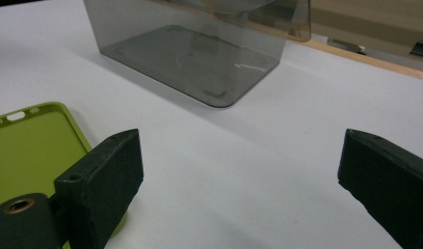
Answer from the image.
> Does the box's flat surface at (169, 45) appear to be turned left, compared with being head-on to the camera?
Yep
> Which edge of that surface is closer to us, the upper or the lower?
Upper
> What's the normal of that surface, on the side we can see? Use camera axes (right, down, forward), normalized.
x=-0.59, y=0.52, z=-0.62
